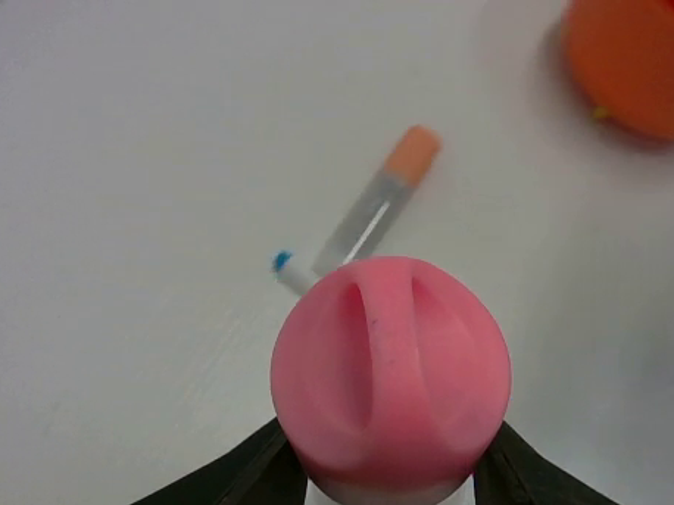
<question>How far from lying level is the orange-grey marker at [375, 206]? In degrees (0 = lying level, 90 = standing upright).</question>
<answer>3 degrees</answer>
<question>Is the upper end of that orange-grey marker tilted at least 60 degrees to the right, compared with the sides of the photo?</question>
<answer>No</answer>
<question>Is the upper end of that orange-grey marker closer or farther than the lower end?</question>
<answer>Farther</answer>
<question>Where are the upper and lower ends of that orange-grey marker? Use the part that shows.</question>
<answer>[432, 130] and [322, 278]</answer>
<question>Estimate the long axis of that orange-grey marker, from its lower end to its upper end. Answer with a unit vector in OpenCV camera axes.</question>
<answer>(0.55, -0.72, 0.42)</answer>
